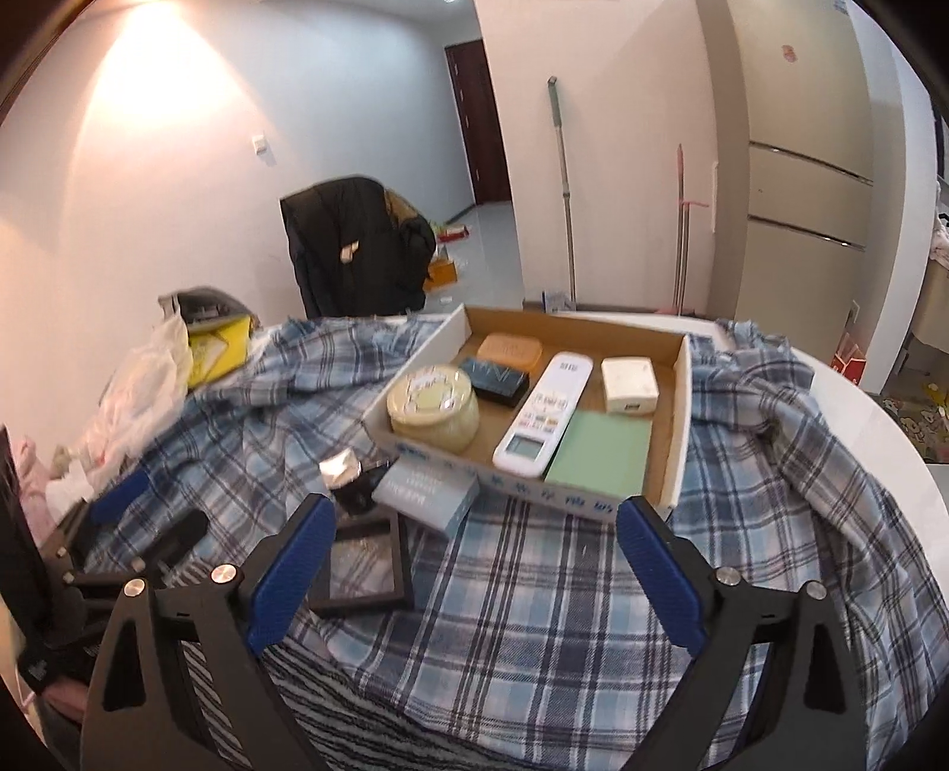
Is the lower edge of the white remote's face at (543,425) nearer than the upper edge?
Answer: Yes
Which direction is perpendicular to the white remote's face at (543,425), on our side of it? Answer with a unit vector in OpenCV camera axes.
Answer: [-0.16, -0.75, -0.64]
